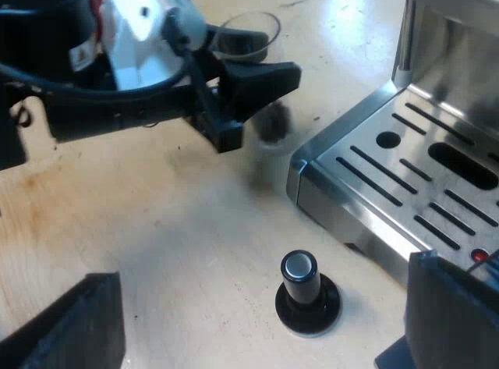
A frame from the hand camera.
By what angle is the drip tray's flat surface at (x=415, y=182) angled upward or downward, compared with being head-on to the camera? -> up by 36 deg
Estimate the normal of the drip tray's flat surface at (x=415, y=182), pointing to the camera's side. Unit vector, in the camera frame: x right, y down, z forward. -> (-0.20, -0.58, -0.79)
